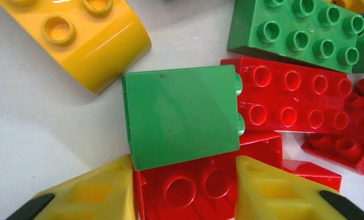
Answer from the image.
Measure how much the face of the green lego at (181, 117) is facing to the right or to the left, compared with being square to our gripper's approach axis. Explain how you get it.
Normal (right, down, forward): x=0.30, y=0.13, z=-0.94
Fingers: x=0.01, y=-0.53, z=0.85
Result: 20° to the right
